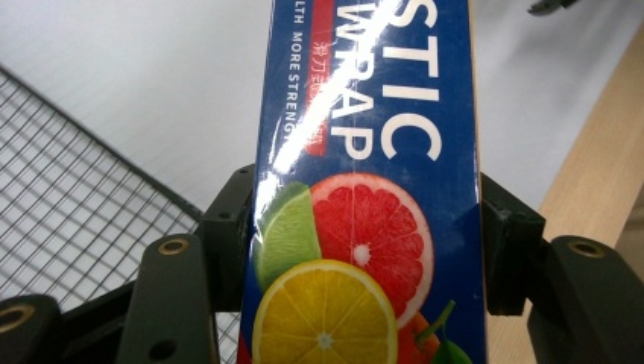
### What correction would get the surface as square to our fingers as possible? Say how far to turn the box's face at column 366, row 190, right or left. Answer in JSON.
{"turn": "left", "degrees": 2}

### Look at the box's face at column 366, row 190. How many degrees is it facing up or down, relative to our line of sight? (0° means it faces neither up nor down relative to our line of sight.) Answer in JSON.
{"direction": "up", "degrees": 13}

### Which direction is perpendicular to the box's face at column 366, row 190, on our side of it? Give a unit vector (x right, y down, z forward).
[0.03, -0.25, -0.97]

